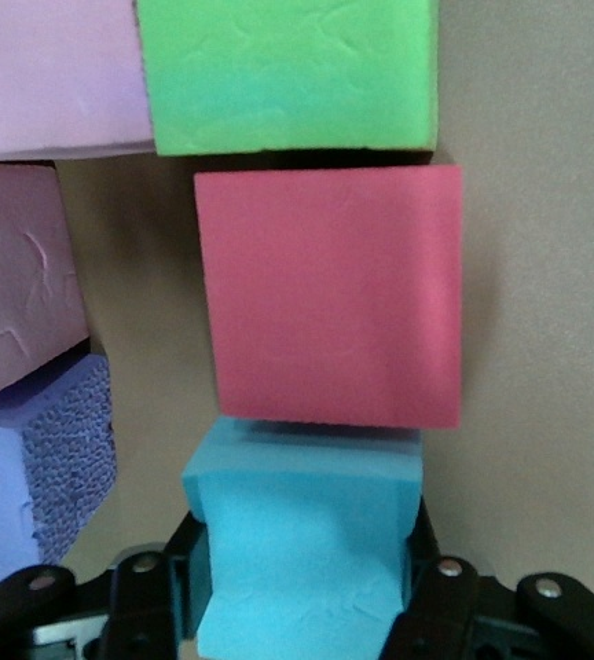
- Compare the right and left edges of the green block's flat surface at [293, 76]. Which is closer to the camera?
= Right.
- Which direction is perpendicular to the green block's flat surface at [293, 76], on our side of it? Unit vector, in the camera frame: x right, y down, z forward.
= [-0.25, 0.32, -0.92]
